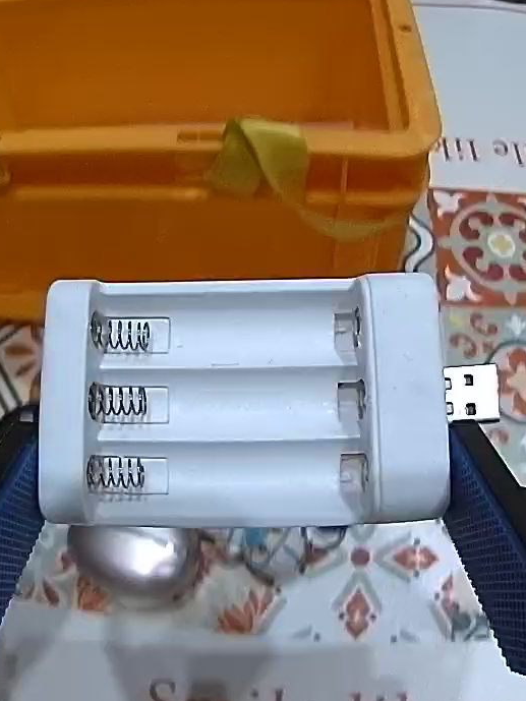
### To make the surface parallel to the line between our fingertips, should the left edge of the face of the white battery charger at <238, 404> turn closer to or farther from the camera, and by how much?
0°.

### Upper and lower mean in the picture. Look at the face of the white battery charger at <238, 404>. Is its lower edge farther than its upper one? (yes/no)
No.

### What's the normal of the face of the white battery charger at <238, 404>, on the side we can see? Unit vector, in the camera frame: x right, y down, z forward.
(0.03, -0.23, -0.97)

